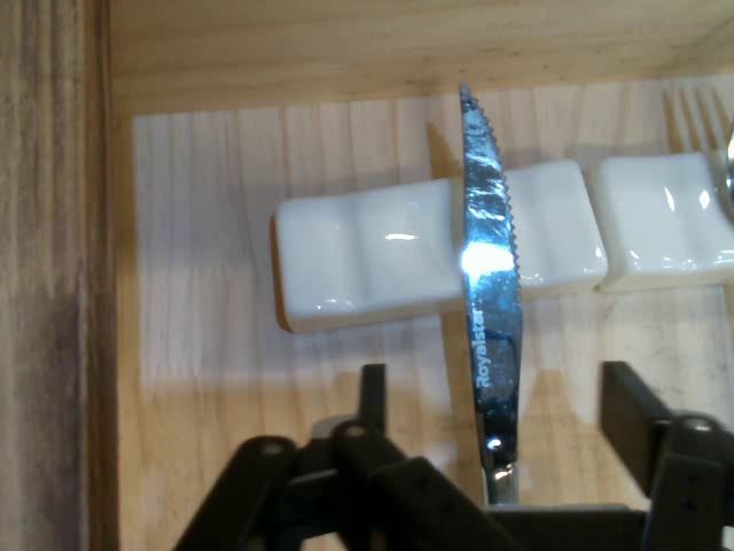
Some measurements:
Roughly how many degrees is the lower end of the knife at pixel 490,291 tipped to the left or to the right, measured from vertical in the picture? 3 deg to the right.
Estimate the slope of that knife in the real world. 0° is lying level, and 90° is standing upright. 3 deg.
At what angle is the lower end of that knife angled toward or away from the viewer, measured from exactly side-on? 8 deg toward the viewer.
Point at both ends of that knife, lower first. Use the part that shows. 504,503 and 478,83
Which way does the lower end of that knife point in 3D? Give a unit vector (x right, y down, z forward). [0.03, 0.99, -0.15]
